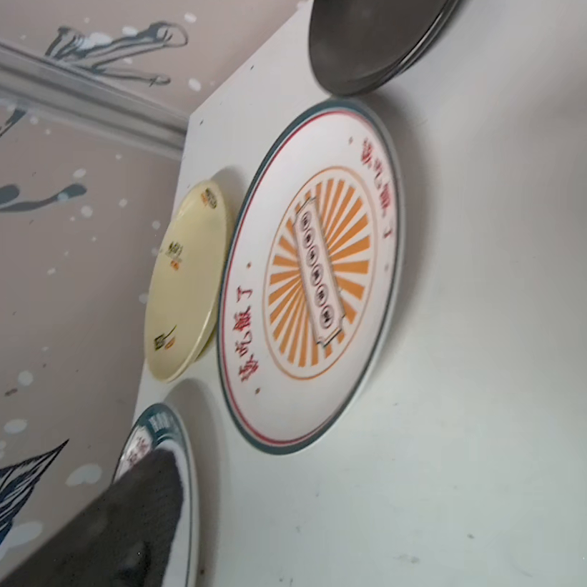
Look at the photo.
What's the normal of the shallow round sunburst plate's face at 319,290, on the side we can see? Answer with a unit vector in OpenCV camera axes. (-0.85, -0.16, -0.50)
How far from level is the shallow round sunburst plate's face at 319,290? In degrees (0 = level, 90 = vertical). 0°
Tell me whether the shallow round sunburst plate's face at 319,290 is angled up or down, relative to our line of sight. up
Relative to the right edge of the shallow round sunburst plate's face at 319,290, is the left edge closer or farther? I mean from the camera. farther
